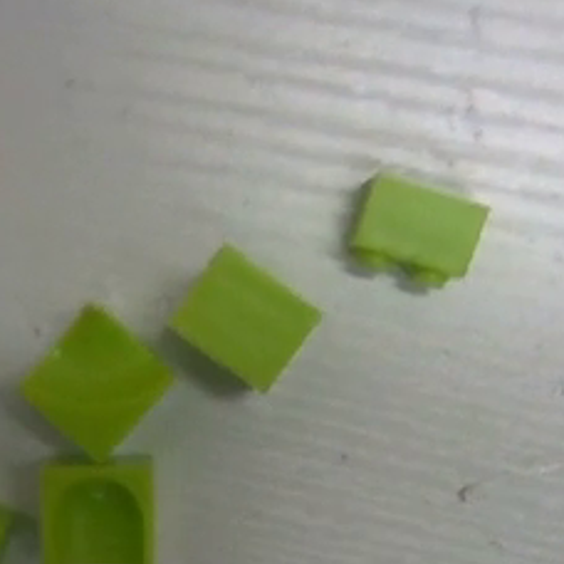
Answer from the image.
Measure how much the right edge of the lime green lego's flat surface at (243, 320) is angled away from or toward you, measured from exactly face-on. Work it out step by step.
Normal (right, down, forward): (0.09, -0.06, -0.99)
Result: Away by 3°.
